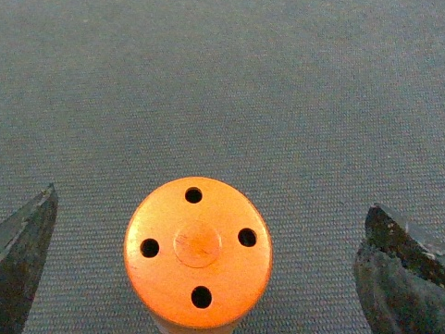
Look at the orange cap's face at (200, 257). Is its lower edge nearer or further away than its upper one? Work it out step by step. Normal (right, down, forward): (0.12, -0.53, -0.84)
Result: Nearer.
